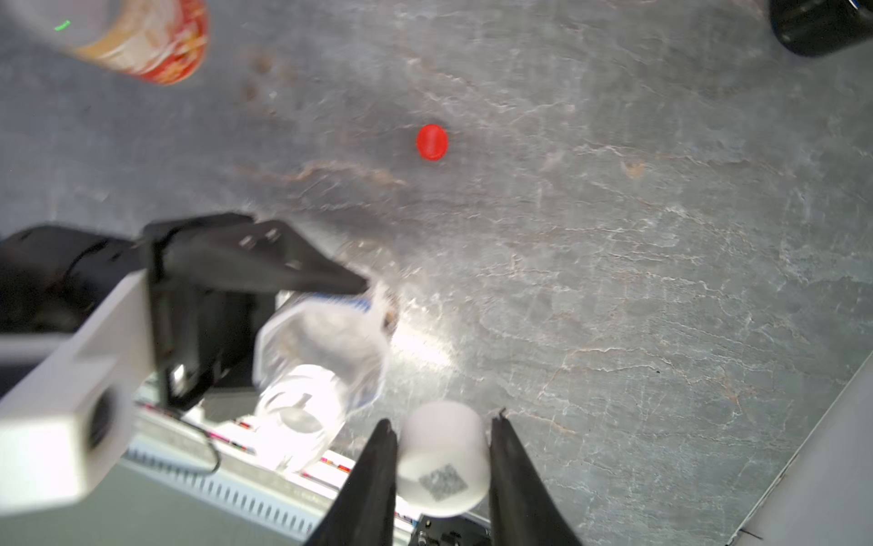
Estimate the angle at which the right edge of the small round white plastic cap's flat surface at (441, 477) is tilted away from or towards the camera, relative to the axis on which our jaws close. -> towards by 2°
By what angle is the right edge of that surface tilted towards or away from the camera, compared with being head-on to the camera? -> towards by 4°
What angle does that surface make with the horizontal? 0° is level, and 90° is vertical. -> 7°
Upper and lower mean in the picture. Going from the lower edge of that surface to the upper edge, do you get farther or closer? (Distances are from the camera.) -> closer
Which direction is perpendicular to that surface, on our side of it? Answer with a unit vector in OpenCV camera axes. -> (-0.05, 0.34, -0.94)
